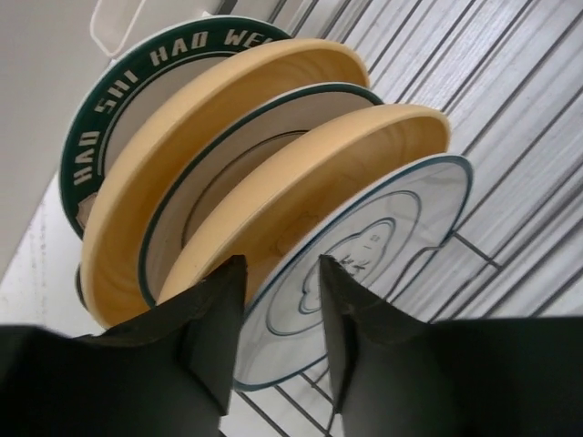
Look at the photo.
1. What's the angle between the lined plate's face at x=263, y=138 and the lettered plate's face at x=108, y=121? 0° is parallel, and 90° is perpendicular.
14°
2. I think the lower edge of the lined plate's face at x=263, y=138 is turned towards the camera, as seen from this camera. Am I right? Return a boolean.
false
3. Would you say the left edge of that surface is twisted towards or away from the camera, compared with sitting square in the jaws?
towards the camera
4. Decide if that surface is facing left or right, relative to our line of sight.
right
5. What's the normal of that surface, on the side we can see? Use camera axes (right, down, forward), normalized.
x=0.54, y=0.62, z=-0.56
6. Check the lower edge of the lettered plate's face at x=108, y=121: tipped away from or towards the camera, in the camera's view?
away from the camera
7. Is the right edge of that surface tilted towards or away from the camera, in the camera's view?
away from the camera
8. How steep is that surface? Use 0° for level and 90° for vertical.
80°
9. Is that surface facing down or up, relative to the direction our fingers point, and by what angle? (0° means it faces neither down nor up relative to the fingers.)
11° down
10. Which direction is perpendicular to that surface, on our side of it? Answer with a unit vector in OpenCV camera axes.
x=0.67, y=0.65, z=-0.37
